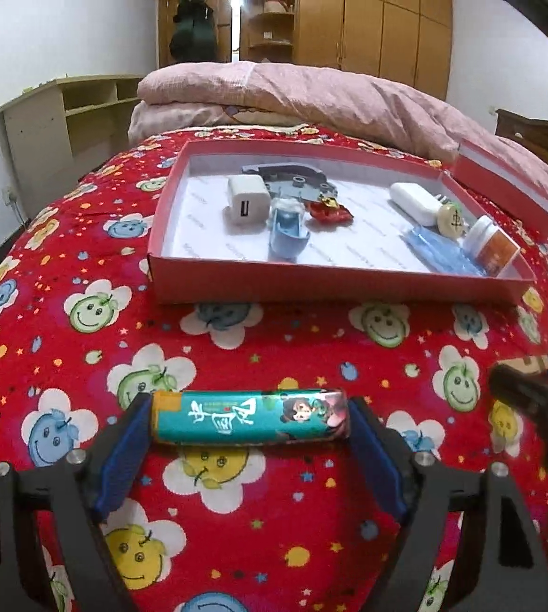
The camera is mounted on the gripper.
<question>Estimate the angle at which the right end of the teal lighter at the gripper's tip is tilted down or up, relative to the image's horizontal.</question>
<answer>2° up.</answer>
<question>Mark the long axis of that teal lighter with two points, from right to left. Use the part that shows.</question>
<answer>x=348, y=412 and x=151, y=418</answer>
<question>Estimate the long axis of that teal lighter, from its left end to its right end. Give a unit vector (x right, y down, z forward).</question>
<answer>(0.99, -0.02, 0.12)</answer>
